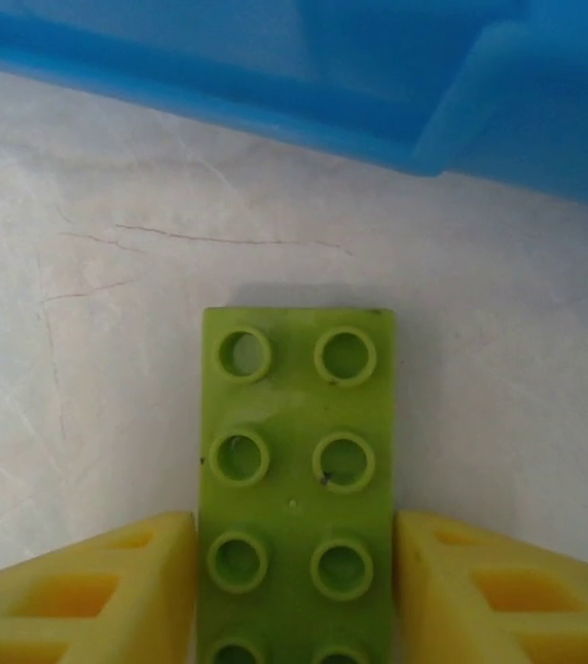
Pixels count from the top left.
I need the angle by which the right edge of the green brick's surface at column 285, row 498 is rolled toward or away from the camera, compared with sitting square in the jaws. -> 5 degrees toward
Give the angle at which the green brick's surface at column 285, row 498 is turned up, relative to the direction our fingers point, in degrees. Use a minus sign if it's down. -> 29
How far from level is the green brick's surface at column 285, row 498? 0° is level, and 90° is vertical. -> 1 degree
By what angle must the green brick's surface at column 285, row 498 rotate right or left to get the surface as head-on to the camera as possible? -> turn it 6 degrees right
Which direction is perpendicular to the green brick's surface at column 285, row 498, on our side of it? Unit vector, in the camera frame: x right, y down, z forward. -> x=-0.09, y=-0.05, z=-0.99
